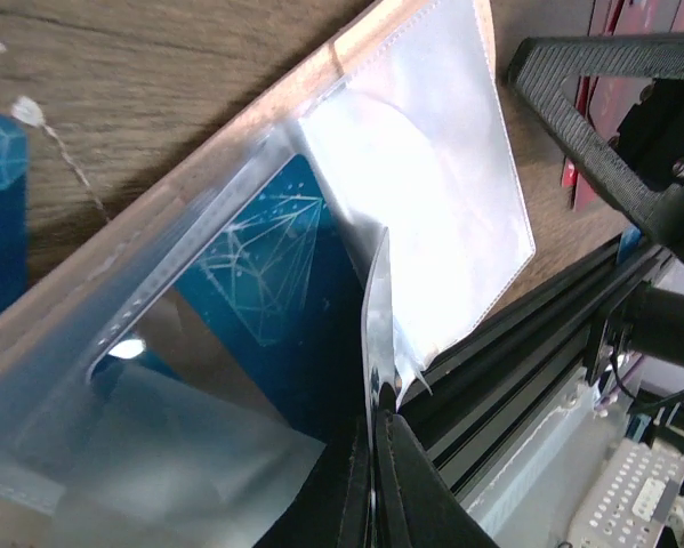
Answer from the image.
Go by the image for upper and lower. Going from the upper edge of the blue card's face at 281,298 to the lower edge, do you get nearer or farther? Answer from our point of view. farther
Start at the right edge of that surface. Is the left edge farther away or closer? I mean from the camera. closer
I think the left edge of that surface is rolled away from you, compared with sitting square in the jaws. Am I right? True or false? false
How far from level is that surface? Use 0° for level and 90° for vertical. 1°
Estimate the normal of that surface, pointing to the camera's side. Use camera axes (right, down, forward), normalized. x=0.69, y=0.24, z=-0.68
